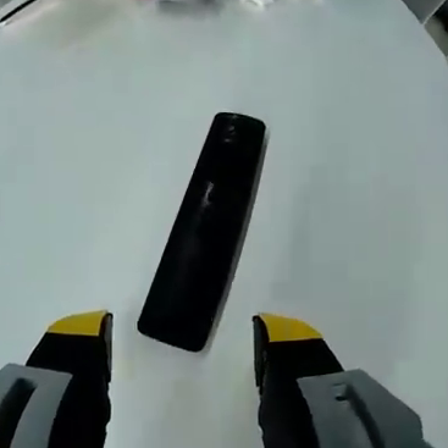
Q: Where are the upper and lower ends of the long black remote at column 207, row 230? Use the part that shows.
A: column 240, row 114 and column 171, row 345
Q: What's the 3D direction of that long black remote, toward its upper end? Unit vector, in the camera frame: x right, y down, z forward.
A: x=0.25, y=-0.92, z=0.29
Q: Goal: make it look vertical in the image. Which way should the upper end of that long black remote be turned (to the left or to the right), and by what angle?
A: Turn it to the left by 17 deg
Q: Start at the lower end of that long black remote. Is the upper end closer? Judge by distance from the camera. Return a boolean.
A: False
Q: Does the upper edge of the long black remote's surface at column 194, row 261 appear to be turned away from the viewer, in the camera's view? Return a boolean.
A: True
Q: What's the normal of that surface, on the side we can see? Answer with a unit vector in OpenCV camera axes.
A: x=0.05, y=-0.30, z=-0.95
